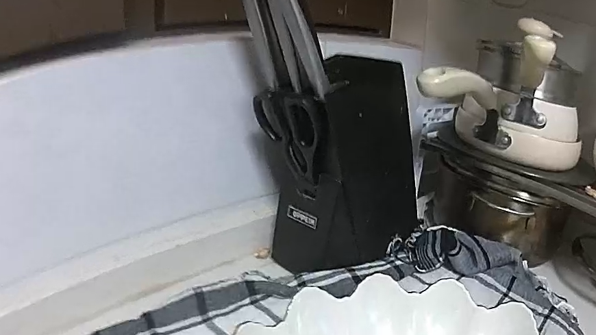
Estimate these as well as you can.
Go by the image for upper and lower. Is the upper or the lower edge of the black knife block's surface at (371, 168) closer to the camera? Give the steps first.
Normal (right, down, forward): x=0.62, y=0.26, z=-0.74
Result: the upper edge
